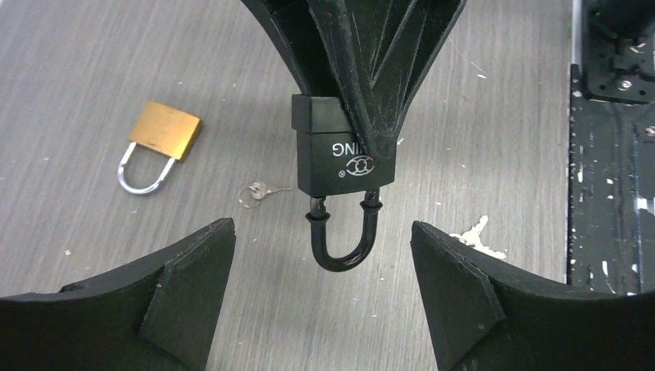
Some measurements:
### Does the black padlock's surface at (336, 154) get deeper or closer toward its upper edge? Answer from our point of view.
Closer.

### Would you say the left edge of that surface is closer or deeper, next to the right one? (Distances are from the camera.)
Closer.

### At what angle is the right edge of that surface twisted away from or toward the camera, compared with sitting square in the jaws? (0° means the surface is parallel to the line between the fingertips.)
19° away.

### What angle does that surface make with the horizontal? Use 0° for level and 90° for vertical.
41°.

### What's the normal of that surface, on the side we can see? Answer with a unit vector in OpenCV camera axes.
x=0.33, y=0.32, z=-0.88

